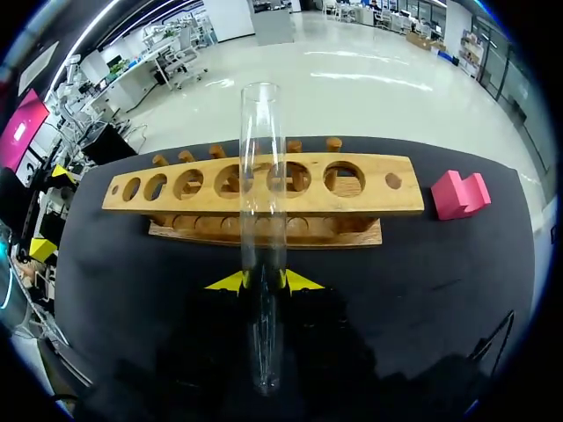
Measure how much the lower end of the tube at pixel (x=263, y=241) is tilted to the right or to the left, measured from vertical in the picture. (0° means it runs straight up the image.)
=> to the right by 1 degree
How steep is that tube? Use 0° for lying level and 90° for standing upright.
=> 22 degrees
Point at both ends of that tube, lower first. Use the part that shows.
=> (x=268, y=395) and (x=261, y=83)
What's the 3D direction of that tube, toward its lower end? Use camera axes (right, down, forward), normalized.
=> x=0.02, y=1.00, z=-0.03
